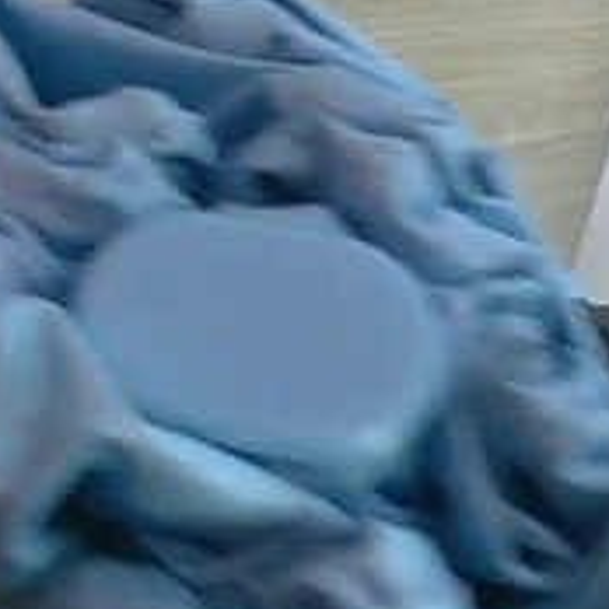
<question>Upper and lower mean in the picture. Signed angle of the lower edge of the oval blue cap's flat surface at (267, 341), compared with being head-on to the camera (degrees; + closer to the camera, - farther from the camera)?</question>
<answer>27</answer>
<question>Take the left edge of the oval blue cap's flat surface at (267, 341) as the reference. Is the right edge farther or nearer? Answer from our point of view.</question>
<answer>farther</answer>
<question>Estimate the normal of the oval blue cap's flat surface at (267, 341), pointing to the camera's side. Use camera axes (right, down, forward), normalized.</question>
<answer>[0.17, -0.47, -0.87]</answer>
